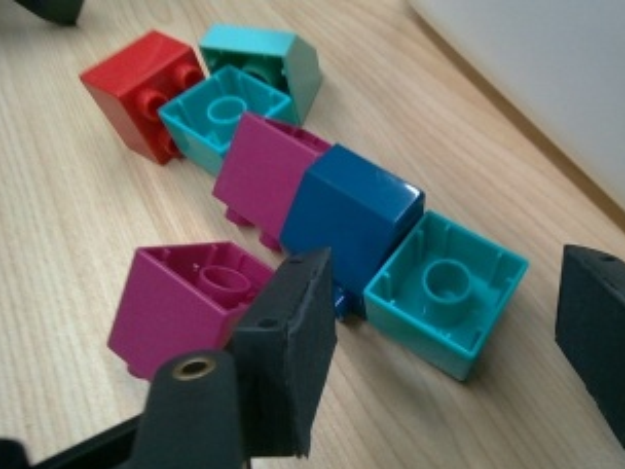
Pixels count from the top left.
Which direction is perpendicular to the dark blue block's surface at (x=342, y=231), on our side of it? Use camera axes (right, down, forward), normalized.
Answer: x=-0.58, y=0.14, z=-0.80
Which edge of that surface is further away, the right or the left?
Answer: left
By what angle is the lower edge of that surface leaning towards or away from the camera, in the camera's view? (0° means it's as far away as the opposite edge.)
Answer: 9° away
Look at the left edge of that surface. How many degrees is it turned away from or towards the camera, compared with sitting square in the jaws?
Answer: 24° away
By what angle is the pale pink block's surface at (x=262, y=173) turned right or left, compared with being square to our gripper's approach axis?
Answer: 23° left
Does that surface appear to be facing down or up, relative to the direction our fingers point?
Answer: up
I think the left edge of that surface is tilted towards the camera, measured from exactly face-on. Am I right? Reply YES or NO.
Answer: NO
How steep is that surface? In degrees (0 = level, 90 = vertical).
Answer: 44°
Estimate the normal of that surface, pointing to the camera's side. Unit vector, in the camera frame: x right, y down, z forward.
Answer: x=-0.57, y=0.07, z=-0.82
